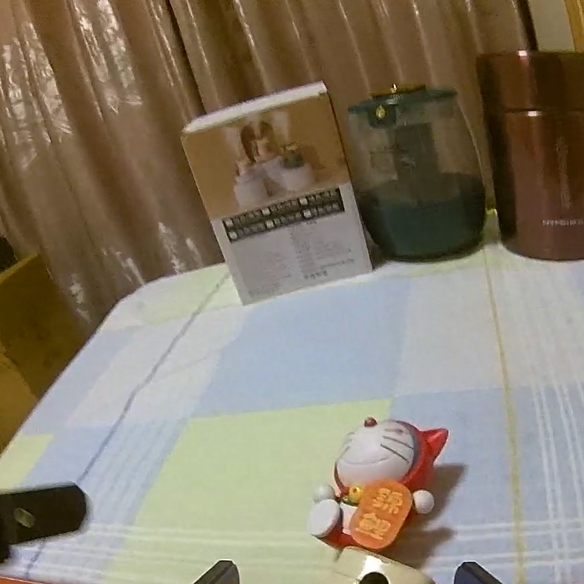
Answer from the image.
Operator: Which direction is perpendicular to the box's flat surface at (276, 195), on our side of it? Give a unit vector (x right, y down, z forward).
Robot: [-0.03, 0.40, -0.91]
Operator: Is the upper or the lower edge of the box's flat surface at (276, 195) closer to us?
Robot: Upper.
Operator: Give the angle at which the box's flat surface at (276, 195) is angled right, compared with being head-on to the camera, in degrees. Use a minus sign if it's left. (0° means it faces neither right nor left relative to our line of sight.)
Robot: -4
